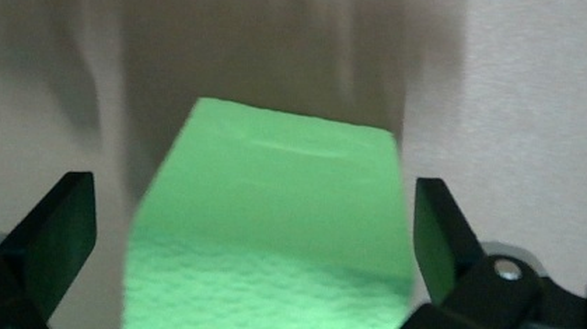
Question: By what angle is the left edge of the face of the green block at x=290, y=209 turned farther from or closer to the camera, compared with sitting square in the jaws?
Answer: closer by 9°

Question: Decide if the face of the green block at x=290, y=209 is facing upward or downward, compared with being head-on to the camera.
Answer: up

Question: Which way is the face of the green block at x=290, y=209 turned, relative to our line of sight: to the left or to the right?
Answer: right

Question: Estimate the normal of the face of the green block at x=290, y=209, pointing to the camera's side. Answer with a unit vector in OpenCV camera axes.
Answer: [0.14, -0.82, -0.56]

